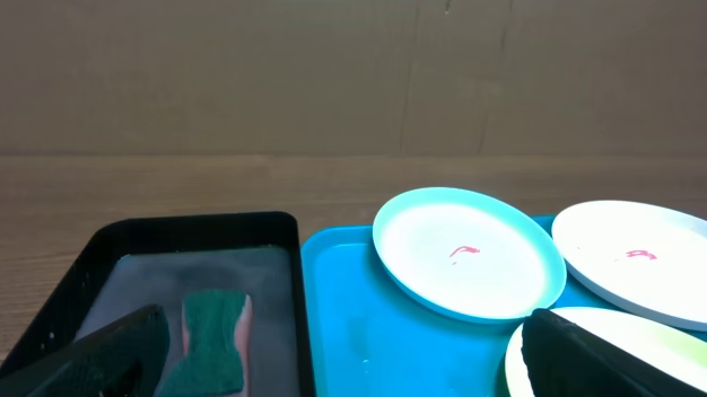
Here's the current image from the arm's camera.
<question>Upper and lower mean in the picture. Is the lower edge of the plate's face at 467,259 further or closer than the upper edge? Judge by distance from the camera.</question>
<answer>closer</answer>
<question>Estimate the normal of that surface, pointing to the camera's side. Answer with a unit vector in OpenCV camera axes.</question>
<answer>(0.05, -0.83, -0.56)</answer>
